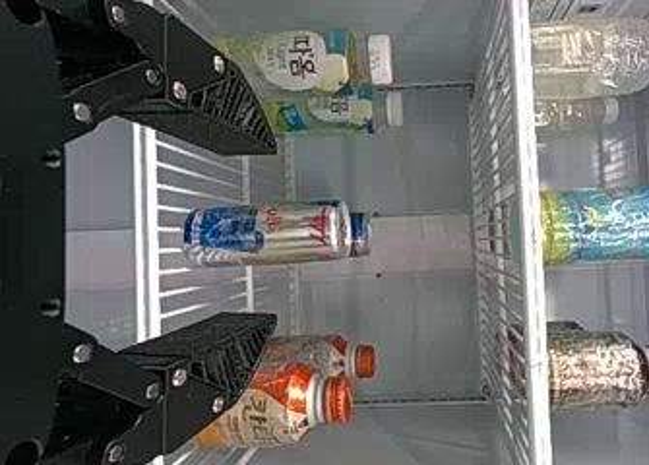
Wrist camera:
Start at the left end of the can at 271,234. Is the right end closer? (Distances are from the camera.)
Yes.
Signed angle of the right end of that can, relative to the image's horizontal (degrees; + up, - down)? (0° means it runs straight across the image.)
4
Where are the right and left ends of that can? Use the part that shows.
349,229 and 183,240
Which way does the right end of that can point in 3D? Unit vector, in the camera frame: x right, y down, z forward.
(0.97, -0.06, -0.23)
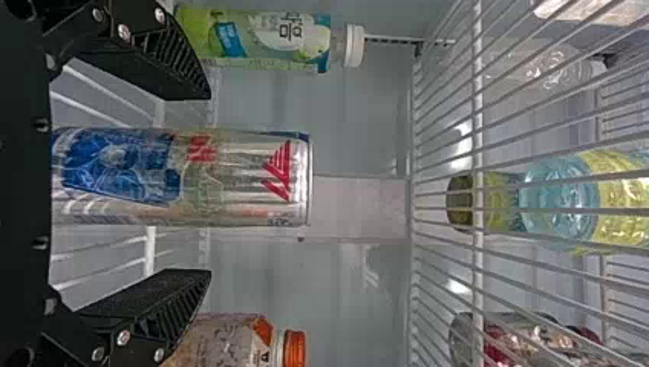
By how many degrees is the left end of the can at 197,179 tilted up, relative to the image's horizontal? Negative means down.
2
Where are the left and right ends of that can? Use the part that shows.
50,174 and 311,183
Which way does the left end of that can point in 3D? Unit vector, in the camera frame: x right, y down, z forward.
(-1.00, -0.03, -0.08)
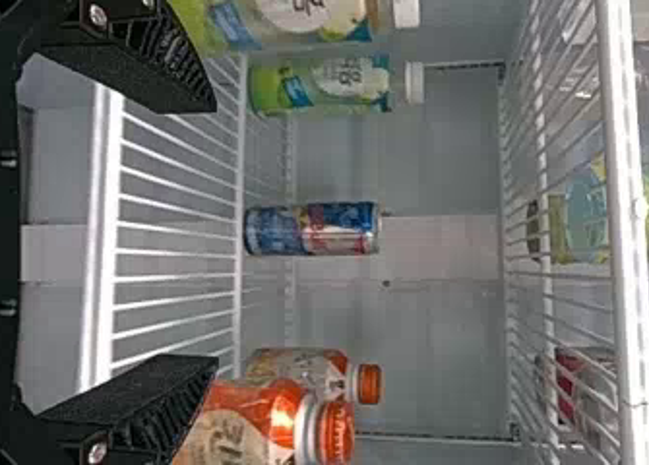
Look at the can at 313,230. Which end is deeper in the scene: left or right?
The left end.
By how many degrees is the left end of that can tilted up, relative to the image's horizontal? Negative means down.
-2
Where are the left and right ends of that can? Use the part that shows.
244,233 and 379,228
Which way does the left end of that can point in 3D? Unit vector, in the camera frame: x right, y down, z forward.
(-0.96, 0.03, 0.27)
